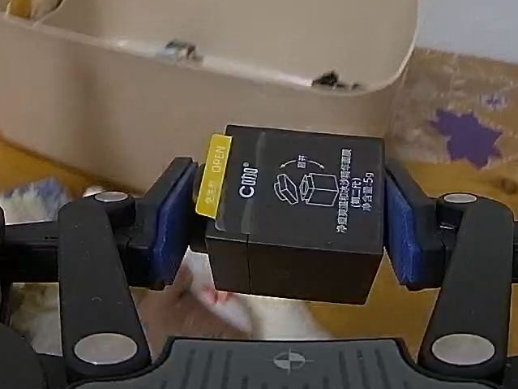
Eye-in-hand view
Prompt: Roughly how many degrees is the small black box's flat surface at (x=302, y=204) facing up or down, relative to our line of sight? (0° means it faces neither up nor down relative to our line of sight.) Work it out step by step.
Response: Normal (right, down, forward): [-0.03, -0.50, -0.87]
Result: 29 degrees up

